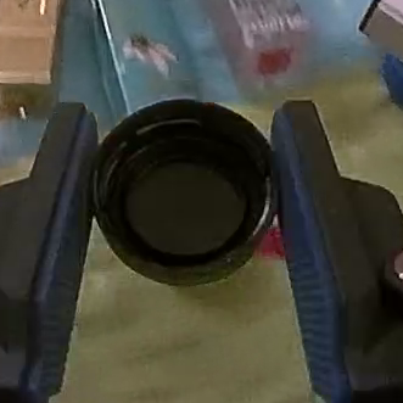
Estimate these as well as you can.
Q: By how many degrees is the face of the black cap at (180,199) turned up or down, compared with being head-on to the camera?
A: Up by 6 degrees
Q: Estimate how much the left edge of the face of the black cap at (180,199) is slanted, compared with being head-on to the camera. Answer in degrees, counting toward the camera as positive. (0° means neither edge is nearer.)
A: 1
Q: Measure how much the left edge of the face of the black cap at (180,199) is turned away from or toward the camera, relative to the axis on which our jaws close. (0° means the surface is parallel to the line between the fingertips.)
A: Toward the camera by 1 degree
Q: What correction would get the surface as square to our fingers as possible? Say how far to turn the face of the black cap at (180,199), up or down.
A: Turn it down by 41 degrees
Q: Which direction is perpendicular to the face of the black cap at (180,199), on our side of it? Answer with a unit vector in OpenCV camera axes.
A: x=0.05, y=-0.09, z=-0.99
